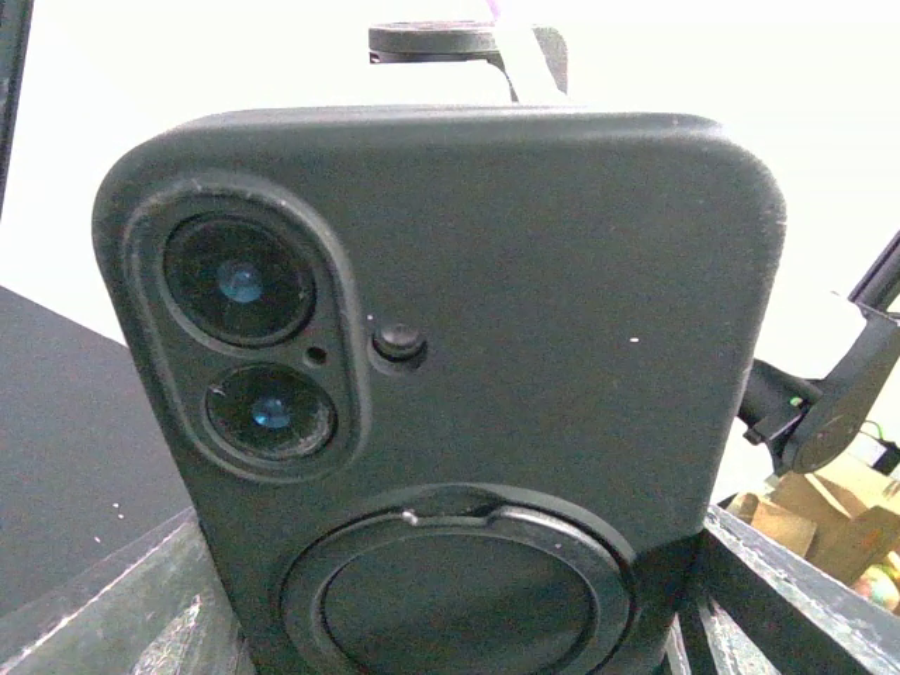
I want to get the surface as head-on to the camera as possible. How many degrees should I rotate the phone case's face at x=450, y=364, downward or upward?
Turn it 29 deg upward
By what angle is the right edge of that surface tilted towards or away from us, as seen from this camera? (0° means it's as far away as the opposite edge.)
2 deg away from us
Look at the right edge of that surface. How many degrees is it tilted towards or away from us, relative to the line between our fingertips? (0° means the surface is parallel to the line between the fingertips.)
3 deg away from us
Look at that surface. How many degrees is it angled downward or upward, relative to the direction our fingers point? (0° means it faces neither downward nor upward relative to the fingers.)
1 deg downward
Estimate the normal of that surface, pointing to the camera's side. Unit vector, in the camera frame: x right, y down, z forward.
x=0.03, y=0.45, z=-0.89
